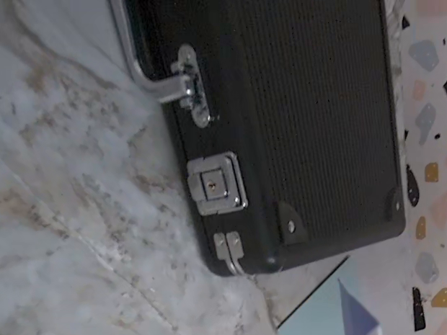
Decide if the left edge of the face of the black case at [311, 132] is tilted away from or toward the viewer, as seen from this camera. Toward the viewer.
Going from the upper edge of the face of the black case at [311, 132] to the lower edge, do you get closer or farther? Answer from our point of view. Closer.
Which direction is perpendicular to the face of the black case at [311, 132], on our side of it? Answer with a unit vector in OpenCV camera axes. x=0.70, y=-0.19, z=-0.69
